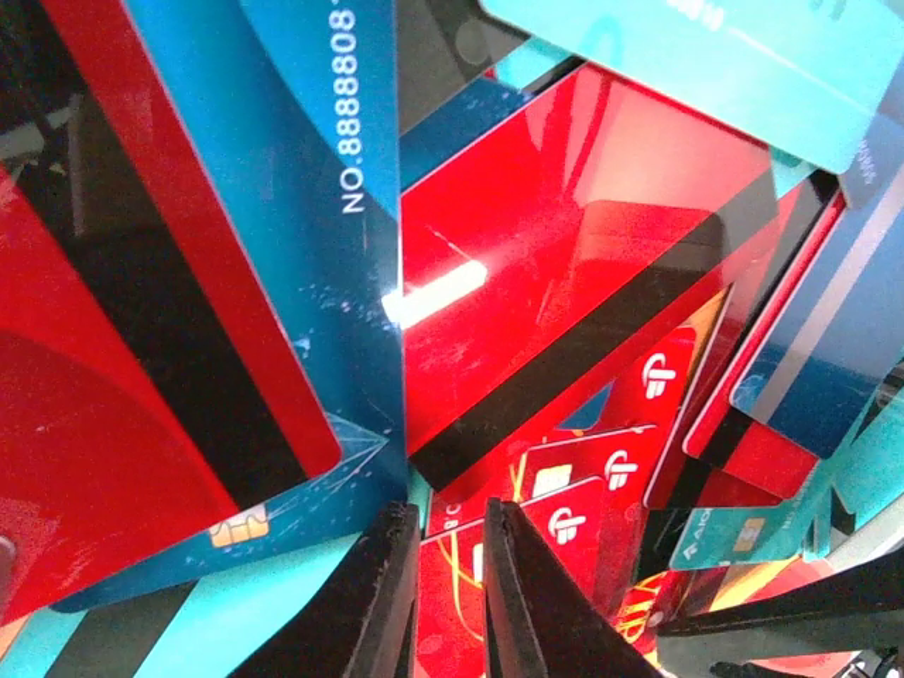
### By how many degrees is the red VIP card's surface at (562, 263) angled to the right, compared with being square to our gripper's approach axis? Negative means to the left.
26

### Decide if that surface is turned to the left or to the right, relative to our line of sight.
Right.

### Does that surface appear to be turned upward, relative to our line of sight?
No.

